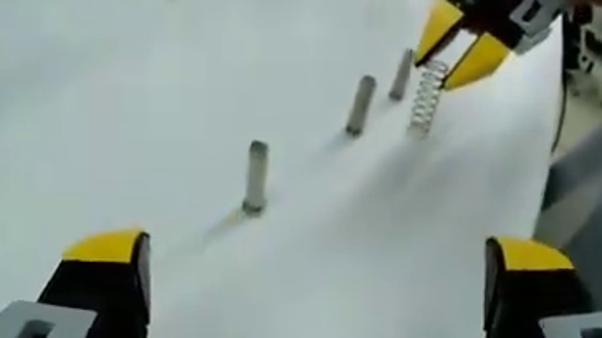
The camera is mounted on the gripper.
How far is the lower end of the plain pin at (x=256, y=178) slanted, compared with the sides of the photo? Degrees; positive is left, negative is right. 4
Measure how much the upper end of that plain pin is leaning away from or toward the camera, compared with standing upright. 0 deg
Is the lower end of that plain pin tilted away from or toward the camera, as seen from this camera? Away
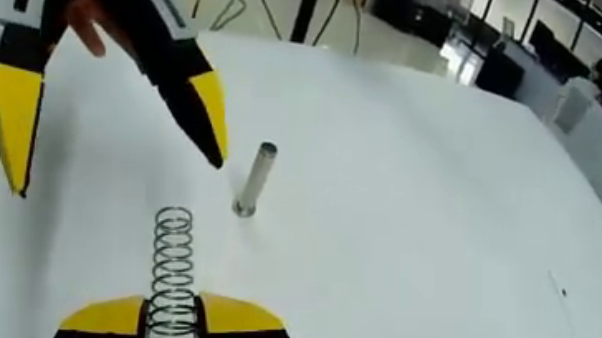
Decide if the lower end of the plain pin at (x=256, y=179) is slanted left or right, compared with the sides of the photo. Left
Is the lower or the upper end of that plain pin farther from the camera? Lower
